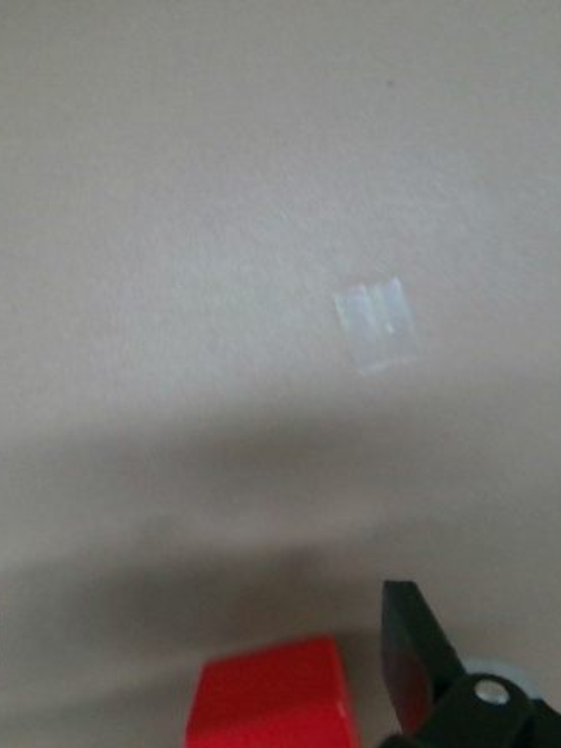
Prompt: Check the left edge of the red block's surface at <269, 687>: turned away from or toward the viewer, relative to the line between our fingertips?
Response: Away

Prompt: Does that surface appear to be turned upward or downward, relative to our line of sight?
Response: Up

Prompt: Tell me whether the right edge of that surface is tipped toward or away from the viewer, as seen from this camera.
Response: Toward

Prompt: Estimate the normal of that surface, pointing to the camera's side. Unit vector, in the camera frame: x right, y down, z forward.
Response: x=-0.25, y=-0.97, z=-0.09

